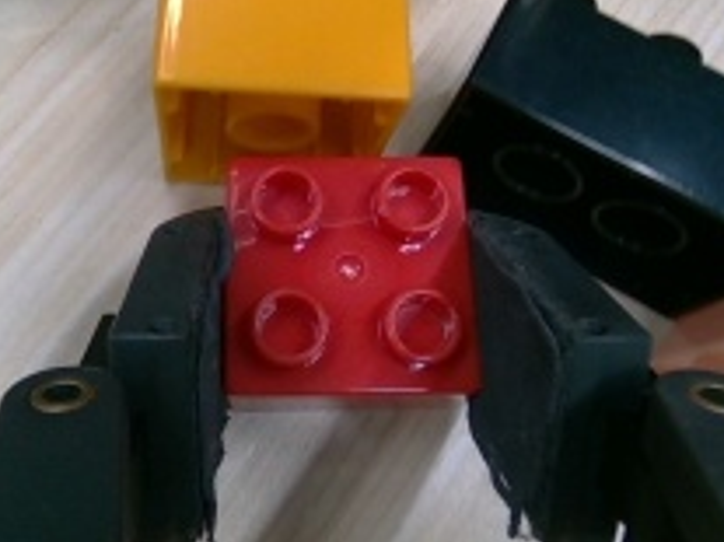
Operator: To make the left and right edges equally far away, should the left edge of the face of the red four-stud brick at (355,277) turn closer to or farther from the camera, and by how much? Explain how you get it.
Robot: Normal (right, down, forward): (0.14, -0.21, -0.97)
Result: Turn it 8° farther from the camera
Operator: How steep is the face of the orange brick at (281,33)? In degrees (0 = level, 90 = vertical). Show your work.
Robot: Normal (right, down, forward): (0.18, -0.22, -0.96)
Up: (0.19, -0.26, -0.95)
Result: 2°
